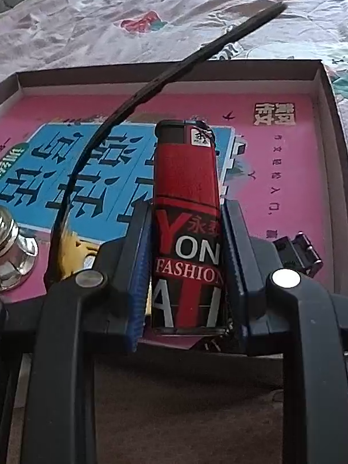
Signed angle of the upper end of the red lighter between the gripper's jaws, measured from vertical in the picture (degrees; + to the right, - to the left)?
-1
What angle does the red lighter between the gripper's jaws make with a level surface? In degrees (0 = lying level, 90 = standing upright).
18°
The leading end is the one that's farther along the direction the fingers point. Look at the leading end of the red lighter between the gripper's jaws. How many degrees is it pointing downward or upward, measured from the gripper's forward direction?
up by 38°
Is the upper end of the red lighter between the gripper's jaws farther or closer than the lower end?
farther
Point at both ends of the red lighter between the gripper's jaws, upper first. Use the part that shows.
x=185, y=119 and x=189, y=336
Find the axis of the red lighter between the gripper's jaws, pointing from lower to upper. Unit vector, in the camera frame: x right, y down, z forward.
[0.00, -0.94, 0.34]
